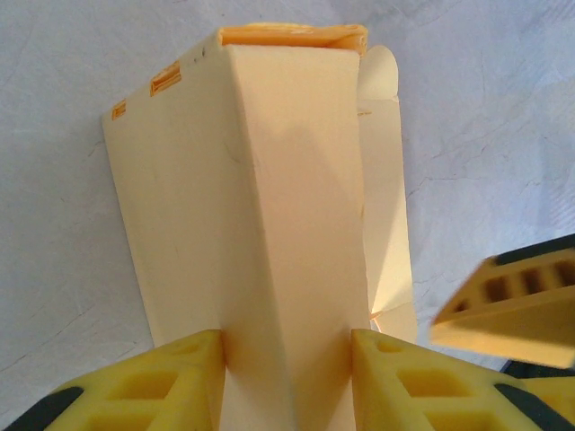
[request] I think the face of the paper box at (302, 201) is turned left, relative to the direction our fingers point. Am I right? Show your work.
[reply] Normal (right, down, forward): (0.61, 0.07, -0.79)
Fingers: (-0.02, -0.44, 0.90)
Result: No.
